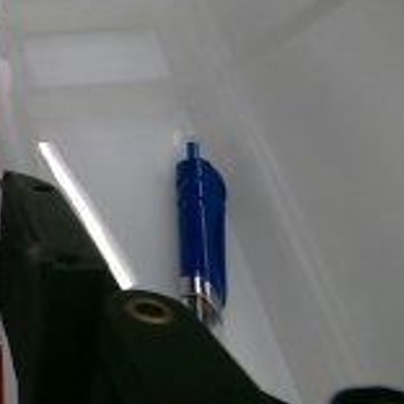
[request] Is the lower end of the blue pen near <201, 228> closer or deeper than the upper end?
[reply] closer
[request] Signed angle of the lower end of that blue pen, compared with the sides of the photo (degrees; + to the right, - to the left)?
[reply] 5
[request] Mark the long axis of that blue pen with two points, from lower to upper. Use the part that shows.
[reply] <209, 322> and <194, 138>
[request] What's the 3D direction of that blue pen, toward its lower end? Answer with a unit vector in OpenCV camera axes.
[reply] (0.06, 0.90, -0.43)
